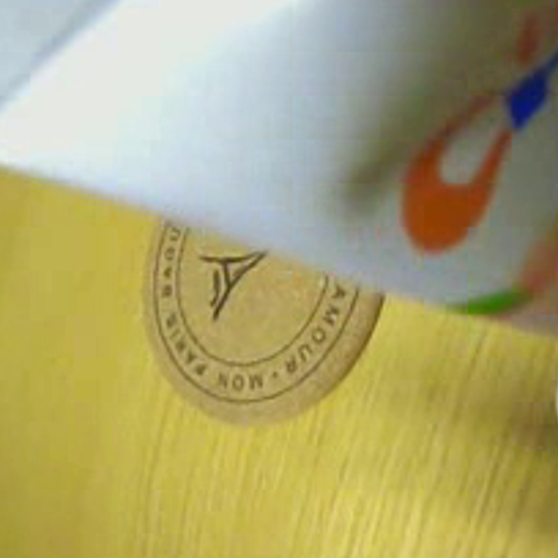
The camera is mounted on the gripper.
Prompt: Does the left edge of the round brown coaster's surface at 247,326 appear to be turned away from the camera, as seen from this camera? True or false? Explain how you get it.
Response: Normal (right, down, forward): (-0.64, -0.18, -0.75)
Result: True

